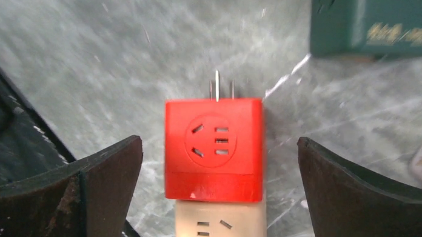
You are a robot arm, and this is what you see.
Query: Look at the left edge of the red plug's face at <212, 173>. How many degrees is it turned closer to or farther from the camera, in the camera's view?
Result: farther by 13°
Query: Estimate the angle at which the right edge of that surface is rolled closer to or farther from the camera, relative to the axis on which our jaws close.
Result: closer by 9°
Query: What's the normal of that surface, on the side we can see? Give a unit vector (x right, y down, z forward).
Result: [-0.23, 0.00, -0.97]
